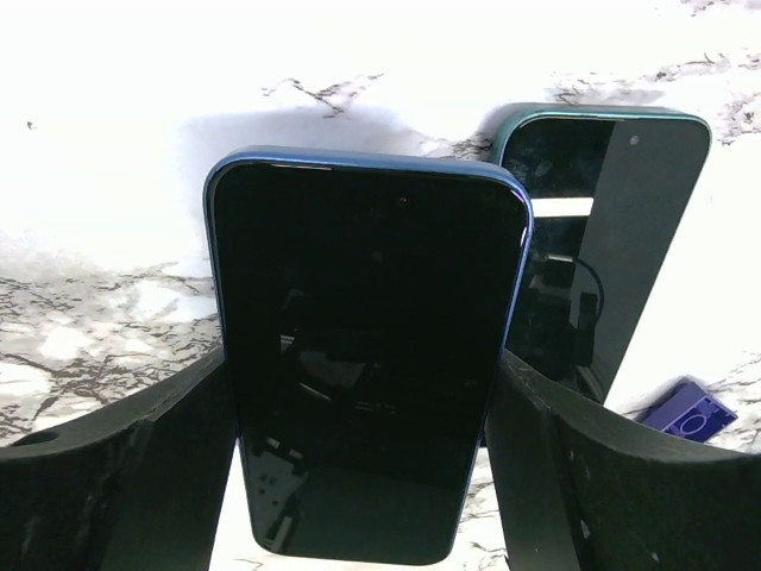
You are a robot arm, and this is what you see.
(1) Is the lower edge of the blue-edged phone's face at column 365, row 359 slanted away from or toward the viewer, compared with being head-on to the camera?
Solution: away from the viewer
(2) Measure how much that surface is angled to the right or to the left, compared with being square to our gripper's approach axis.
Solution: to the left by 2 deg
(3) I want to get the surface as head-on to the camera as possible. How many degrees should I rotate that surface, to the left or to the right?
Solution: turn it to the right by 4 deg
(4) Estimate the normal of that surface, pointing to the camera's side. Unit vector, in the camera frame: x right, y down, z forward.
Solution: (-0.04, 0.46, -0.89)
